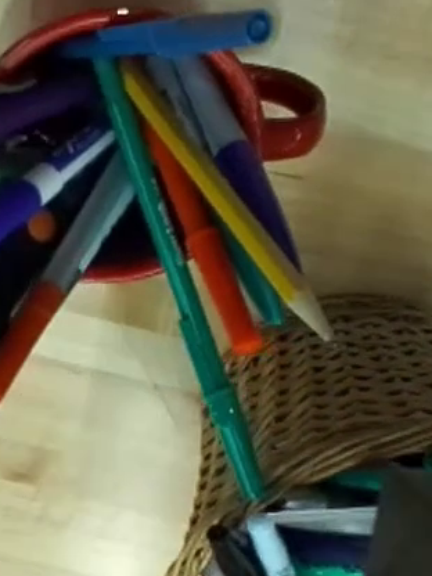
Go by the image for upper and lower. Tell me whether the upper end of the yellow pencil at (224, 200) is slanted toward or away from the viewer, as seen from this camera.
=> Away.
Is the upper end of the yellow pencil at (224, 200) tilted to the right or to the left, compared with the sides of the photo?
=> Left.
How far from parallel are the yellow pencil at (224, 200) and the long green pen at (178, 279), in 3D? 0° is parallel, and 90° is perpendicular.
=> 34 degrees.
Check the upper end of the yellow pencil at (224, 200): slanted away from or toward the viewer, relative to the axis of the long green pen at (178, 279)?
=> Away.
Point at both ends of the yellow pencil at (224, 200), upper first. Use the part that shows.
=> (118, 65) and (331, 337)
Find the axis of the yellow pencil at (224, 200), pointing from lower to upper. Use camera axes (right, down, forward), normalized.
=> [-0.53, -0.74, 0.42]
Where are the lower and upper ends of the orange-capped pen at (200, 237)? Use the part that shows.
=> (253, 354) and (148, 120)
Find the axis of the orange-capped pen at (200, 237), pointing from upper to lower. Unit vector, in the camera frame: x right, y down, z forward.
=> [0.37, 0.85, -0.37]
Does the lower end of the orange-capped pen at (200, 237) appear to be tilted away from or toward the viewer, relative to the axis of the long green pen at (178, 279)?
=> Toward.
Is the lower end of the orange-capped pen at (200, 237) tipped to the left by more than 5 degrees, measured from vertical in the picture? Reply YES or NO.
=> NO
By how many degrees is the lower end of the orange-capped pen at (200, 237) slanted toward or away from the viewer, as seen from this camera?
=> 25 degrees toward.
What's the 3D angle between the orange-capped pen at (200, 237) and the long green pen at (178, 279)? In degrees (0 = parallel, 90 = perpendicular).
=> 28 degrees.
